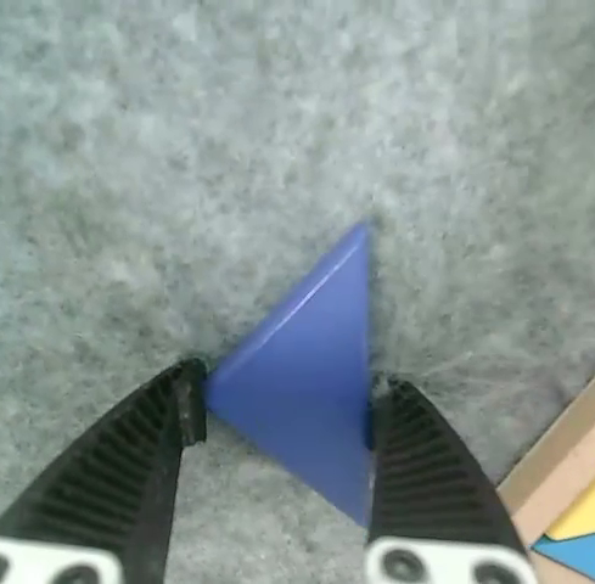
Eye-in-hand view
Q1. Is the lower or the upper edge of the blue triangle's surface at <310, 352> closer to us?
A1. upper

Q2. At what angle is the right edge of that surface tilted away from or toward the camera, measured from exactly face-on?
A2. 5° away

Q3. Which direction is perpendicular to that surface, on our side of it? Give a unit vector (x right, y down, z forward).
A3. x=0.07, y=0.29, z=-0.96

